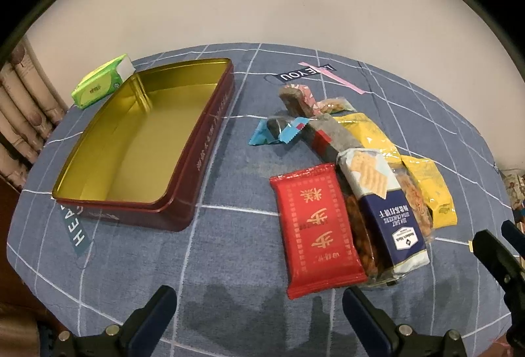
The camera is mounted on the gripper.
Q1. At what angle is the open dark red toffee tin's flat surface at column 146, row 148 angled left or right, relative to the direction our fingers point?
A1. 0 degrees

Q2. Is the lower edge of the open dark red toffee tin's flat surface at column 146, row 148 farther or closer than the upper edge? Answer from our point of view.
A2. Closer

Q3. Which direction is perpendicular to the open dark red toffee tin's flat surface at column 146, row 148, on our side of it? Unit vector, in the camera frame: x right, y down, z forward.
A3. x=0.02, y=-0.55, z=-0.84

